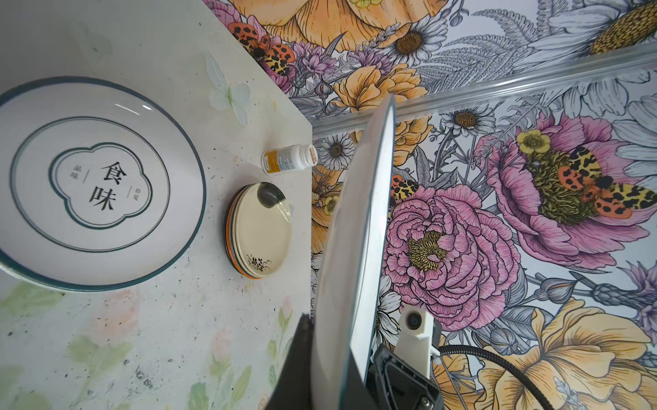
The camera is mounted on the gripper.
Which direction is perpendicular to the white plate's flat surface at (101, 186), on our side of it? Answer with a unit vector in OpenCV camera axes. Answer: (0.94, -0.06, -0.34)
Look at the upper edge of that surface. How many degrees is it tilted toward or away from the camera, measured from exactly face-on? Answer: 6 degrees away.
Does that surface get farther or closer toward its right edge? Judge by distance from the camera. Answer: Farther.
